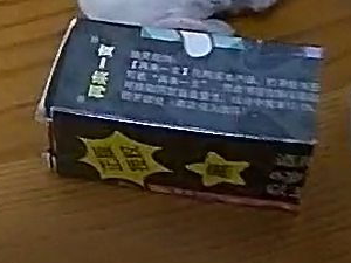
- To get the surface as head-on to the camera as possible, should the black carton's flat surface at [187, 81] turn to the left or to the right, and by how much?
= turn it left by 4°
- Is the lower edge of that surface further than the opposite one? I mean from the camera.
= no
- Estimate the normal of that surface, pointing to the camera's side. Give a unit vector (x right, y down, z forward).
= x=0.05, y=-0.50, z=-0.86
